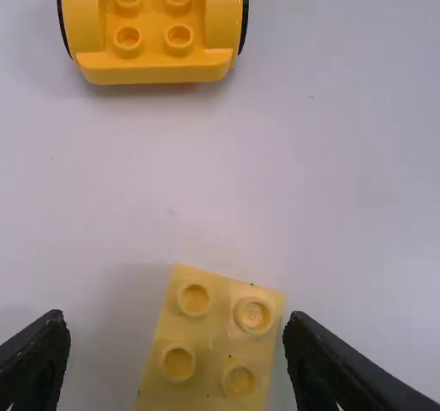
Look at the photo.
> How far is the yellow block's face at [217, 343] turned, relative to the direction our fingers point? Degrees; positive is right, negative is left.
0
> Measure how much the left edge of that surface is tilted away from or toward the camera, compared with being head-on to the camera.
7° toward
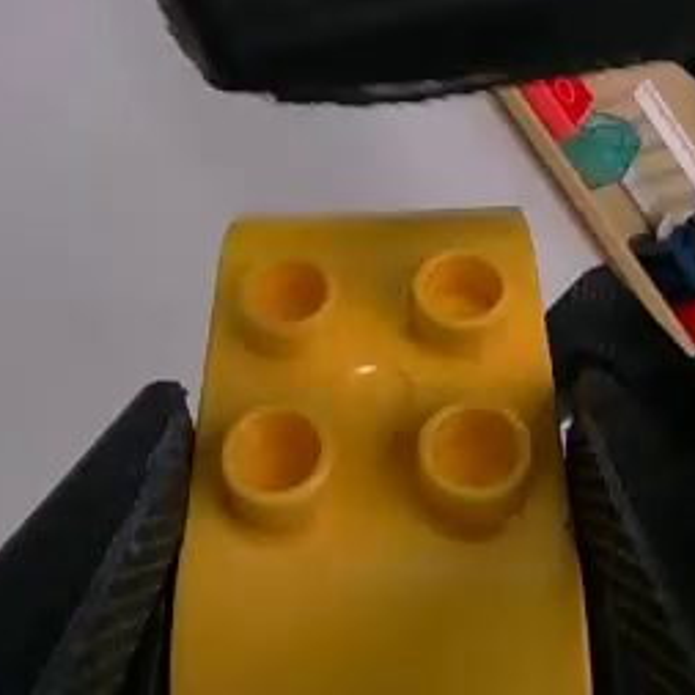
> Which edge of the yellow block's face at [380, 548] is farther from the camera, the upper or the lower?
upper
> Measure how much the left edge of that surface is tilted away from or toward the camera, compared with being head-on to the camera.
1° toward
